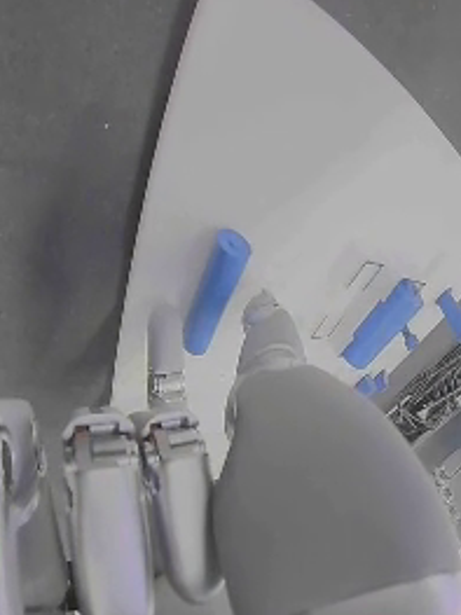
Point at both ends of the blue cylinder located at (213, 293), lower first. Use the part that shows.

(190, 352) and (238, 234)

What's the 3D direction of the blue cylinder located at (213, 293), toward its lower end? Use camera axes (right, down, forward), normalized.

(-0.39, 0.67, 0.63)

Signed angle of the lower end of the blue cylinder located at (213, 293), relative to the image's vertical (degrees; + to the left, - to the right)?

22

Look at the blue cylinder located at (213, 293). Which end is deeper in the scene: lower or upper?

The lower end

